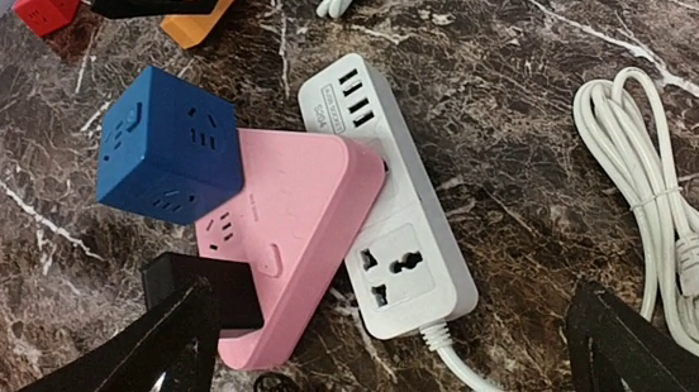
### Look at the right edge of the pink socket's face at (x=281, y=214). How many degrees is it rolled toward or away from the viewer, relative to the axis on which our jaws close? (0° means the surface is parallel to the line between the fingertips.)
30 degrees toward.

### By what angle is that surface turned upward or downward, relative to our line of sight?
12 degrees up.

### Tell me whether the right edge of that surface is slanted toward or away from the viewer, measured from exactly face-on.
Toward.

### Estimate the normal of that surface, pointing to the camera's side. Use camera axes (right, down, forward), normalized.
x=-0.59, y=-0.17, z=-0.79

